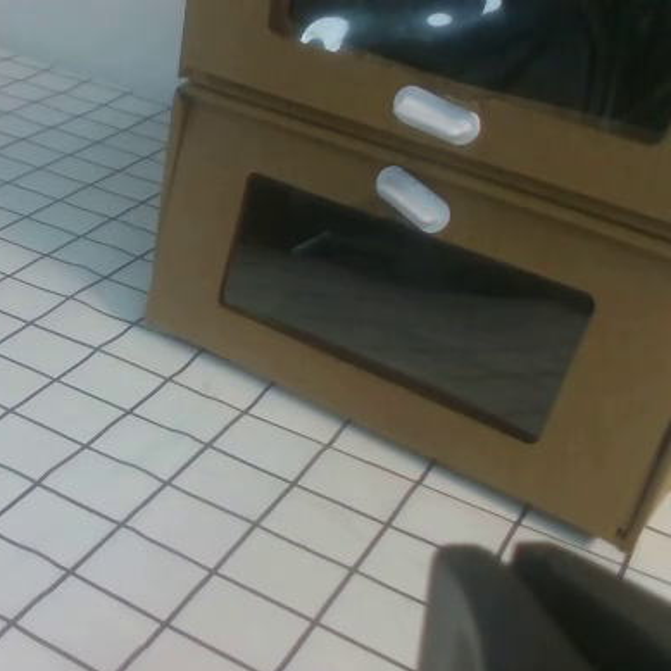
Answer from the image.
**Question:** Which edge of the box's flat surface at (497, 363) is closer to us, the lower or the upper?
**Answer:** Upper

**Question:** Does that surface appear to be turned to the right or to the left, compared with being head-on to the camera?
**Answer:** Left

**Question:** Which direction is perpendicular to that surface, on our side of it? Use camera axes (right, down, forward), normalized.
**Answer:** [-0.51, 0.29, -0.81]

